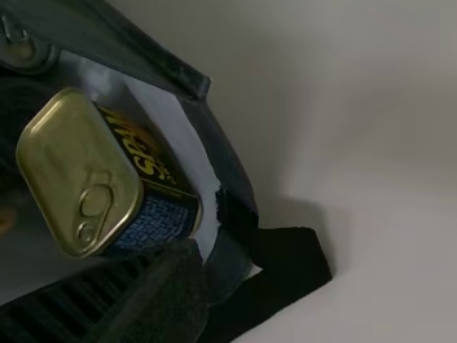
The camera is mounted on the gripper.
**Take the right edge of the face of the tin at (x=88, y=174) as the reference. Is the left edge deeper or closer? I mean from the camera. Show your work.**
Normal (right, down, forward): [-0.59, -0.29, -0.75]
Result: deeper

